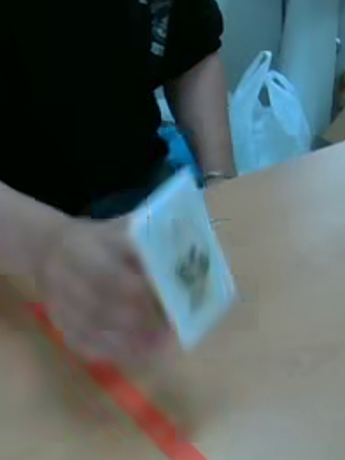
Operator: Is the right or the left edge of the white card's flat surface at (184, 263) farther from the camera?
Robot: Right
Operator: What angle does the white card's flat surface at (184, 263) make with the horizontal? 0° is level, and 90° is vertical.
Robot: 73°
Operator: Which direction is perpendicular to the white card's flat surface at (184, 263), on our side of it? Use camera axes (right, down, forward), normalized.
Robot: x=0.79, y=-0.03, z=-0.62
